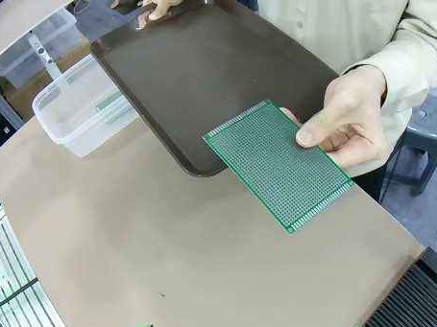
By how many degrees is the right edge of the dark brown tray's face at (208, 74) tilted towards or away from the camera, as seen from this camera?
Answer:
towards the camera by 5 degrees
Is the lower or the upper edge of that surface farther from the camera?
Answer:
the upper edge
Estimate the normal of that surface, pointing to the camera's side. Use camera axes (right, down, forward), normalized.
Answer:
(-0.05, -0.53, -0.85)
